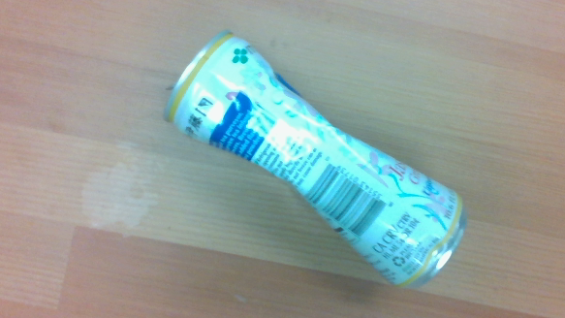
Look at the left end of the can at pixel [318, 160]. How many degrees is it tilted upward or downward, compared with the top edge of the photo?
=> 36 degrees up
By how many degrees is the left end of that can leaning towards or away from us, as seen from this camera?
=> 4 degrees towards
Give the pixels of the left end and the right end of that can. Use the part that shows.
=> [189, 64] and [449, 257]
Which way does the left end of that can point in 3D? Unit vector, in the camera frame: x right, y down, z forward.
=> (-0.80, -0.59, -0.02)
